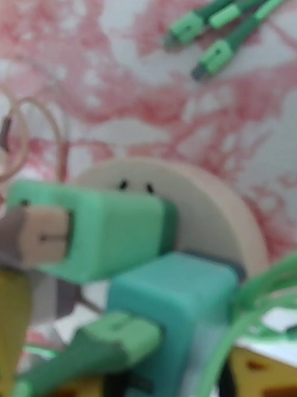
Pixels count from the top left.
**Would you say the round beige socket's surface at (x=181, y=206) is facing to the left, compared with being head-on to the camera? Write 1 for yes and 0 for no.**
1

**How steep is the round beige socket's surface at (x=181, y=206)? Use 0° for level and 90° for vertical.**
3 deg

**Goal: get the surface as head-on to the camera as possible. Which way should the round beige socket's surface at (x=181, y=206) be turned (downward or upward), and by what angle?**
turn it up by 2 deg

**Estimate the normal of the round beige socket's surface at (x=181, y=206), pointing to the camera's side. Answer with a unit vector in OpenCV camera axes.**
(-0.48, 0.01, -0.88)

